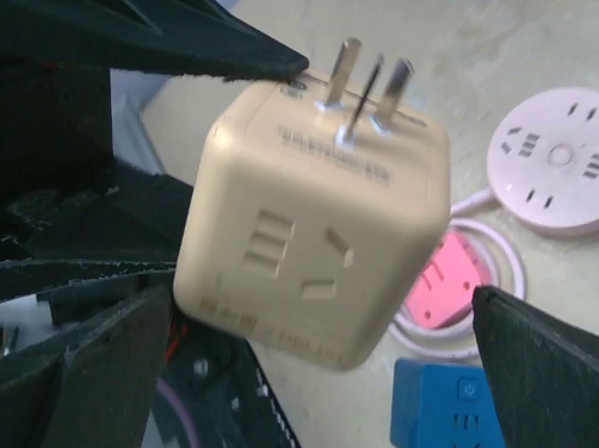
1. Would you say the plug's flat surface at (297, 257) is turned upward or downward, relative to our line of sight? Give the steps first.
Normal (right, down, forward): [-0.21, 0.52, -0.83]
Result: down
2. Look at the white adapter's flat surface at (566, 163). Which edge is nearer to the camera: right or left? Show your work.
Normal (right, down, forward): [-0.57, -0.22, -0.79]
Result: right
